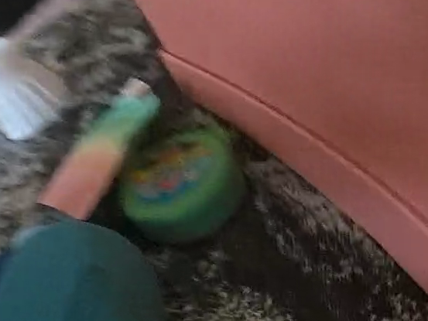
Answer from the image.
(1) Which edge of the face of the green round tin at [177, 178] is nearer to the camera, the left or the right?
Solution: Right.
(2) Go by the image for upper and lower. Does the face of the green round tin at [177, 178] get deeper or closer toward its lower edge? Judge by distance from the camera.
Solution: Closer.
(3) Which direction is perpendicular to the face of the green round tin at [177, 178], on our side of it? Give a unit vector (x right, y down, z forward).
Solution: (-0.35, -0.66, -0.67)
